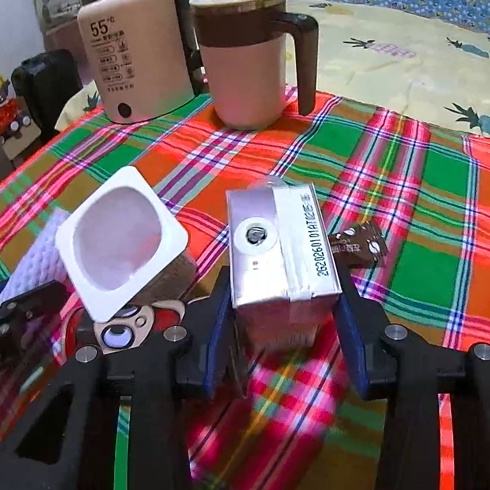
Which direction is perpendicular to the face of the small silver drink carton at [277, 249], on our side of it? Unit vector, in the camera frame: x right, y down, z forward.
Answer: [-0.15, -0.52, -0.84]
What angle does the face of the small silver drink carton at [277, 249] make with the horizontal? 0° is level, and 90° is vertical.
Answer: 4 deg
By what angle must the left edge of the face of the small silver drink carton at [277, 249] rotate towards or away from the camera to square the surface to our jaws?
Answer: turn it 4 deg towards the camera
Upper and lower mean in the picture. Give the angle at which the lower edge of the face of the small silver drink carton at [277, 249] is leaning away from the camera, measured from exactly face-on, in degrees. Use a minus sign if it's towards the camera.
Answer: -31
